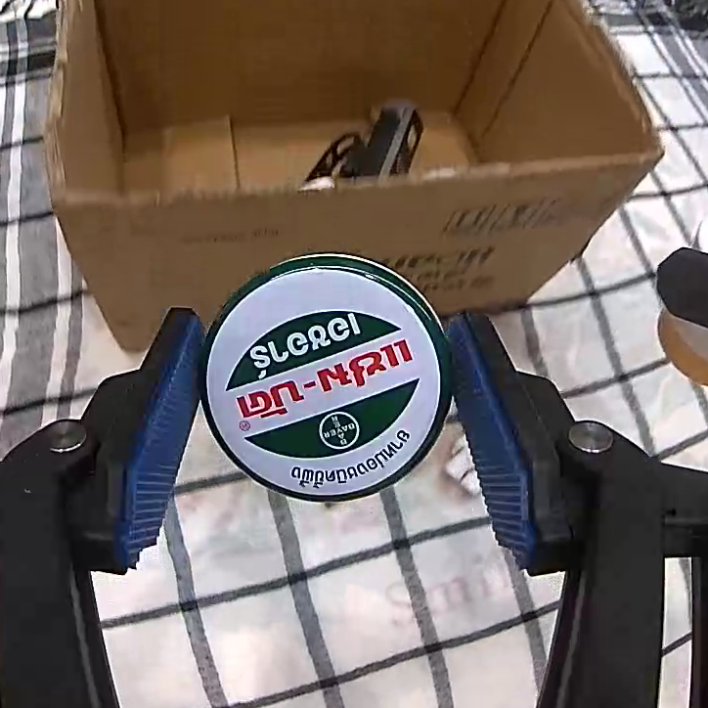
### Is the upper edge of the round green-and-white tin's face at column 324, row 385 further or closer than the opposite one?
Closer.

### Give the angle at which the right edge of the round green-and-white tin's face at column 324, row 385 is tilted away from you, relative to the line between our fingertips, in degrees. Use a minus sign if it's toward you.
-5

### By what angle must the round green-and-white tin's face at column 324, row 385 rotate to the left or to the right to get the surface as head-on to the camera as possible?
Turn it 4° to the right.

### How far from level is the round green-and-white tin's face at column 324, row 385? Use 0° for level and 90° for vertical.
28°.

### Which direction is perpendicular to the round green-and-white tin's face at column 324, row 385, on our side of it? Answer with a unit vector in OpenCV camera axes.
x=-0.02, y=0.13, z=-0.99

